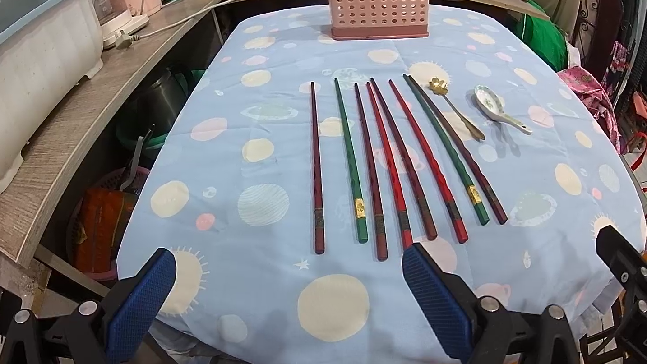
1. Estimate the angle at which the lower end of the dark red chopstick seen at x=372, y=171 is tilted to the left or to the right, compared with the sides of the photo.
Right by 9 degrees.
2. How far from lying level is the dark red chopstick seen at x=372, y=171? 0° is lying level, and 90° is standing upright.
1 degree.
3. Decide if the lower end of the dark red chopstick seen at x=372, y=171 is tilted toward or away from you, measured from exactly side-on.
Toward.
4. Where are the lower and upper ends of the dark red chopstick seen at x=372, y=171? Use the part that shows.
x=383, y=260 and x=355, y=83
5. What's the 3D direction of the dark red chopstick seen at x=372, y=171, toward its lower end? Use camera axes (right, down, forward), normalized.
(0.01, 0.79, -0.62)
